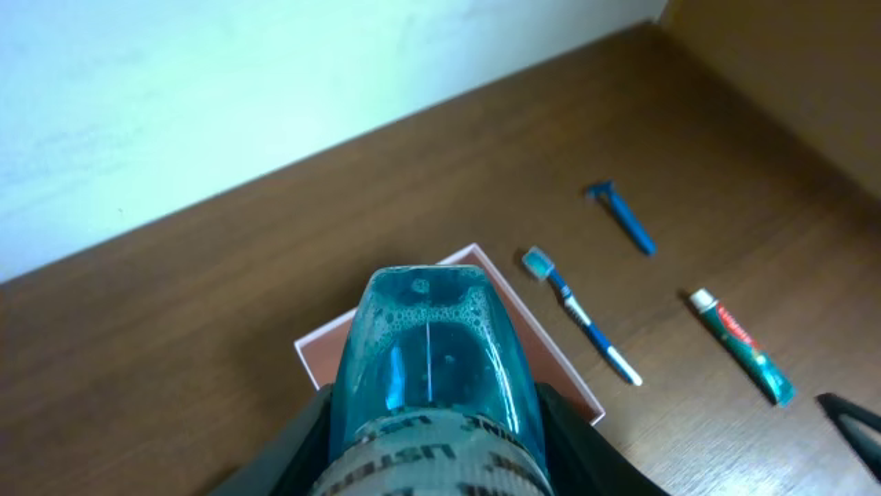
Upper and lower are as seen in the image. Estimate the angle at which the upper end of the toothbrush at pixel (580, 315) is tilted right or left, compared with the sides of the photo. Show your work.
Ends: upper (530, 249); lower (636, 388)
Result: left by 37 degrees
